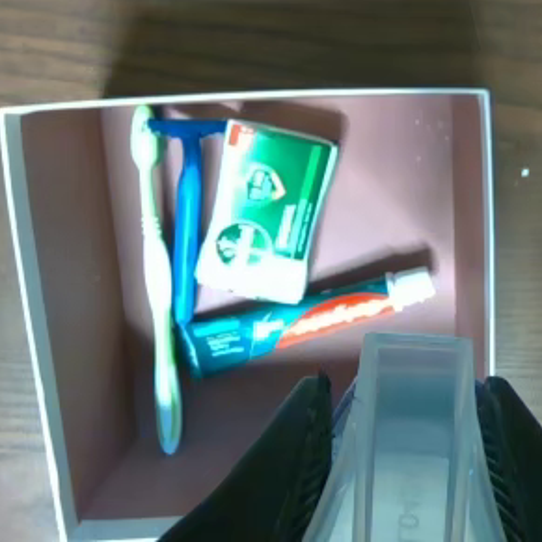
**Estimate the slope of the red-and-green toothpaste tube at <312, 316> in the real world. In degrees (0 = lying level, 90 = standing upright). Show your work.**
Ends: right <431, 280>; left <184, 355>
Axis, left to right (right, down, forward): (0.93, -0.28, -0.23)
Up: (-0.14, 0.27, -0.95)
Result: 1°

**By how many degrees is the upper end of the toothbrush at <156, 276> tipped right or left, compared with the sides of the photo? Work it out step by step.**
Ends: upper <140, 107>; lower <174, 452>
Result: 6° left

